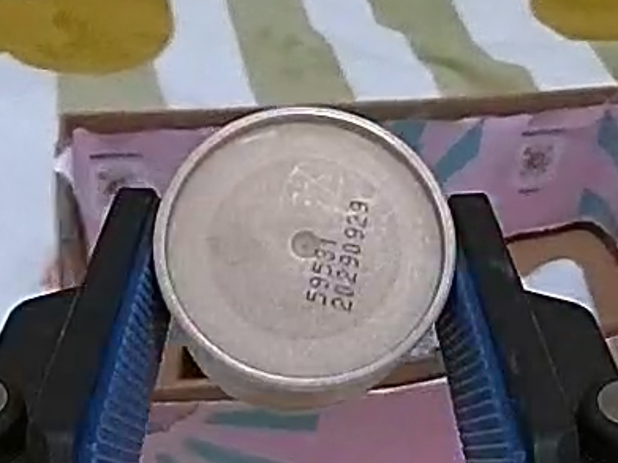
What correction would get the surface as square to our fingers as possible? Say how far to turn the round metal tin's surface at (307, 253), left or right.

Turn it 1 degree left

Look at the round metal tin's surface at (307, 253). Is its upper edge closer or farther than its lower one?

Farther

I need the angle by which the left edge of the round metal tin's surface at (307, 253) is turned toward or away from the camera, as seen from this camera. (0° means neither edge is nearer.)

2 degrees toward

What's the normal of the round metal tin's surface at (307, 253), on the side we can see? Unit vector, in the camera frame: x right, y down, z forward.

[0.03, -0.21, -0.98]

